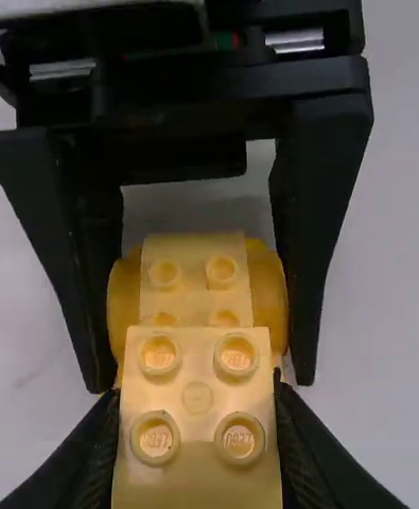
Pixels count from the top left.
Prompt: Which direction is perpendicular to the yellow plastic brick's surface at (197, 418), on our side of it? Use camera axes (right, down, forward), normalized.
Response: (0.01, -0.50, -0.87)

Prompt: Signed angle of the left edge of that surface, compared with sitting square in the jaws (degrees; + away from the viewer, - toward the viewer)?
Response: 1

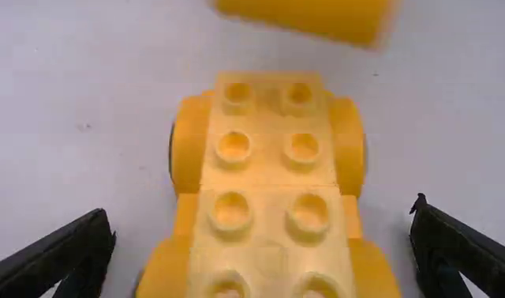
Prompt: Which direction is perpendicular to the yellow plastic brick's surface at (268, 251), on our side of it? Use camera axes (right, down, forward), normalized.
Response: (0.01, -0.55, -0.83)

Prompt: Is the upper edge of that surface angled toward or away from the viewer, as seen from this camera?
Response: Away.

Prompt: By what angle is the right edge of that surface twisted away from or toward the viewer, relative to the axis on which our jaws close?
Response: Away by 2°.

